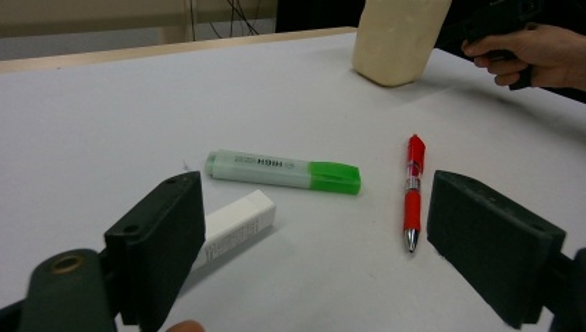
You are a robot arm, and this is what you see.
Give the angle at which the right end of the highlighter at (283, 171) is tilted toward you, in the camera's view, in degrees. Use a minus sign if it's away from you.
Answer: -1
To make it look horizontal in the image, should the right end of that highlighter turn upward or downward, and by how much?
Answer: turn it up by 7 degrees
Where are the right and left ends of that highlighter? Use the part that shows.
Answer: (360, 181) and (205, 162)
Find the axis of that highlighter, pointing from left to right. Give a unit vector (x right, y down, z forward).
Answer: x=0.99, y=0.12, z=0.05
